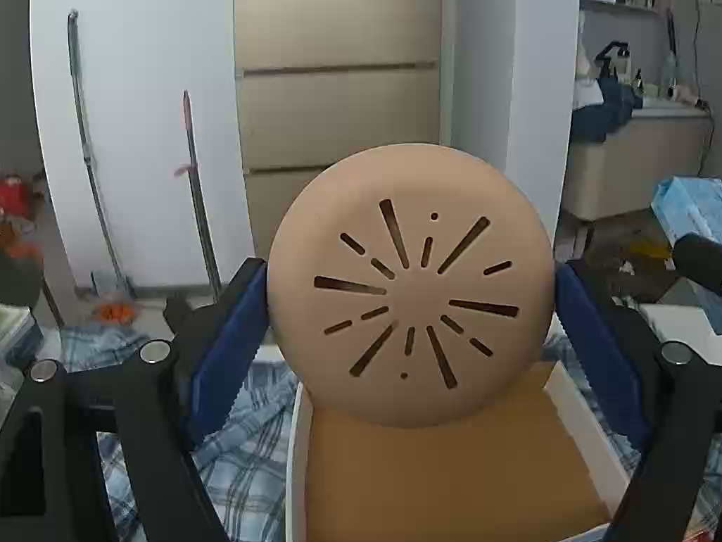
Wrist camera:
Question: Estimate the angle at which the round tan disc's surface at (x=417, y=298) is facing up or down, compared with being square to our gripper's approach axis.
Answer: Up by 22°.

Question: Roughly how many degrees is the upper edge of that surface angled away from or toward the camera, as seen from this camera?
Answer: Toward by 14°.

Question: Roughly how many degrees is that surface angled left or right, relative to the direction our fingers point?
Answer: Right by 3°.

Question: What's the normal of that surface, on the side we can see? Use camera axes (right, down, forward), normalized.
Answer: (-0.06, 0.17, -0.98)

